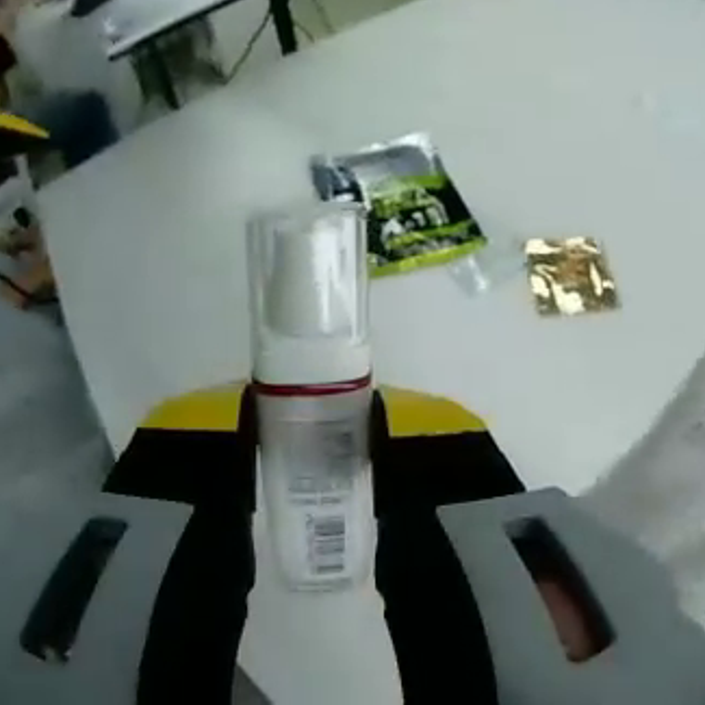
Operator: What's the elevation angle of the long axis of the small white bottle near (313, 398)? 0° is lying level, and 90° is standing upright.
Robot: 48 degrees
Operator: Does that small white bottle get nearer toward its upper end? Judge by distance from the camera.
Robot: Yes
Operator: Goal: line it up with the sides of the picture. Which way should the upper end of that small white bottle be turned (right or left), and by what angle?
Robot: Turn it 3 degrees right
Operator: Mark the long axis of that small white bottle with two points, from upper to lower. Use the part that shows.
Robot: (304, 205) and (323, 587)
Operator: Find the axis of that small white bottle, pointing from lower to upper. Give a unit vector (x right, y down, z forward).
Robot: [-0.03, -0.94, -0.33]
